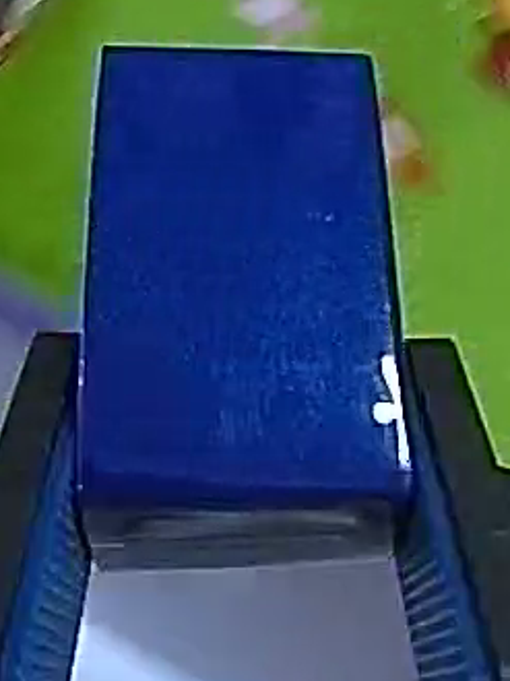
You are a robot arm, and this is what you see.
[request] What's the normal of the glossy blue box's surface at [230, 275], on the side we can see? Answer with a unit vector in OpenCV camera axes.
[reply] x=0.03, y=-0.42, z=-0.91
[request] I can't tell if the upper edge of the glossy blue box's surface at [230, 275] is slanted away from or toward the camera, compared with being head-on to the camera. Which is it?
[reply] away
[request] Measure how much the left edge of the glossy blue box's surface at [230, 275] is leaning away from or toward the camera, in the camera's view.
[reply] 1 degree toward
